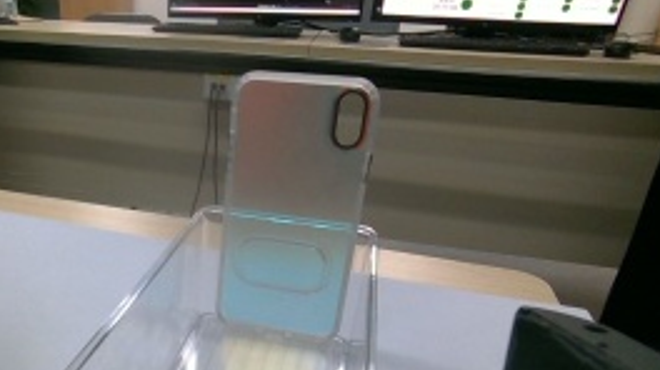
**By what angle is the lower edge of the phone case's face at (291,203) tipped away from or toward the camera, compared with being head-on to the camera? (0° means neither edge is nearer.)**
away by 18 deg

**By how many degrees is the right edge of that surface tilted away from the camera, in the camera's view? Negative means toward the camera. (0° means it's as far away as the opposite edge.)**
-6

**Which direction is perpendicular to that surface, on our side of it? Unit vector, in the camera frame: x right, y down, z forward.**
x=-0.04, y=0.27, z=-0.96

